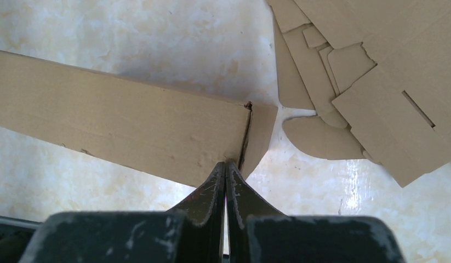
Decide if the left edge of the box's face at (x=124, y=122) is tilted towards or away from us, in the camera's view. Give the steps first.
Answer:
Normal (right, down, forward): (-0.27, 0.05, -0.96)
Result: away from us
